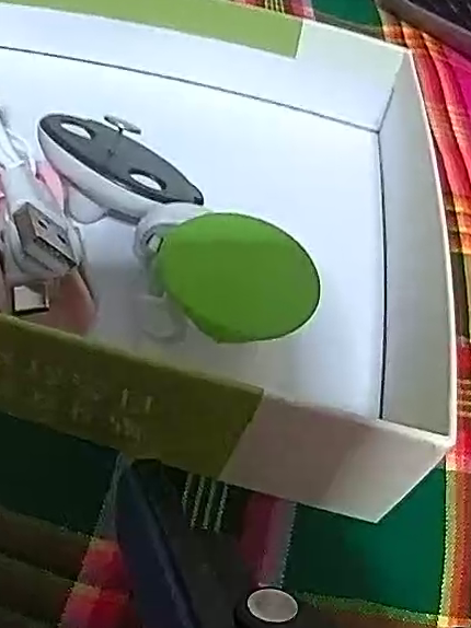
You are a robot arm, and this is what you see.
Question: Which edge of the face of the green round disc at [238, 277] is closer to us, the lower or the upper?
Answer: Lower

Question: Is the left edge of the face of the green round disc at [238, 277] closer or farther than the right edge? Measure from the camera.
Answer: Closer

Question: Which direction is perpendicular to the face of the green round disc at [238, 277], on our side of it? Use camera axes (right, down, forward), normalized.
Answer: (0.23, -0.61, -0.76)

